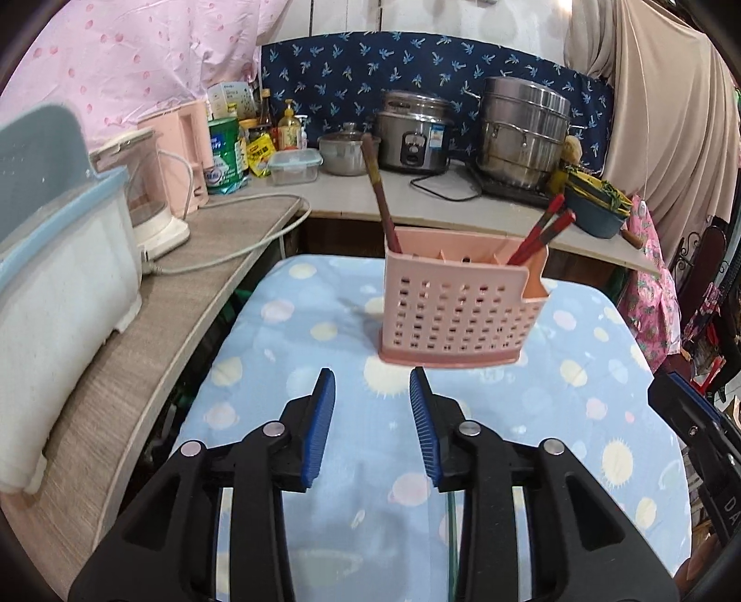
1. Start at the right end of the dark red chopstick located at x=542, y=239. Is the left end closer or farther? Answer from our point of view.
Farther.
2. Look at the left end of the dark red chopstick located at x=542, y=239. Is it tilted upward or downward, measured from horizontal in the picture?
Down.
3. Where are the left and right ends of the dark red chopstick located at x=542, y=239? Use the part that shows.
x=509, y=266 and x=574, y=212
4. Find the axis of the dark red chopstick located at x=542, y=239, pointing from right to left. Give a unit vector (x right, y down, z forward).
[-0.27, 0.40, 0.88]
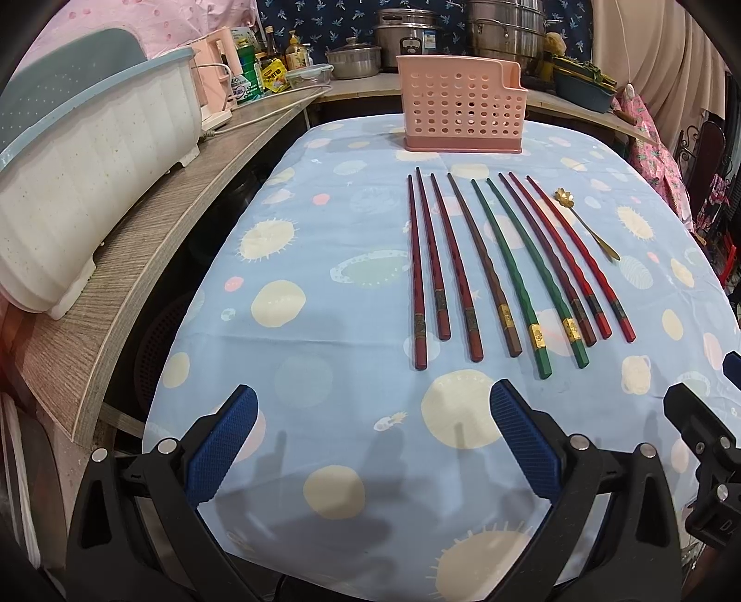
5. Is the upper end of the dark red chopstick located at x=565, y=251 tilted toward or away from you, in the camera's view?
Away.
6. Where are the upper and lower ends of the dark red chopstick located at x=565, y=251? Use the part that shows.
x=509, y=172 and x=608, y=337
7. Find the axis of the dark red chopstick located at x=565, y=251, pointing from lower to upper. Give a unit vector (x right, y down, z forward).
[-0.02, -0.80, 0.61]
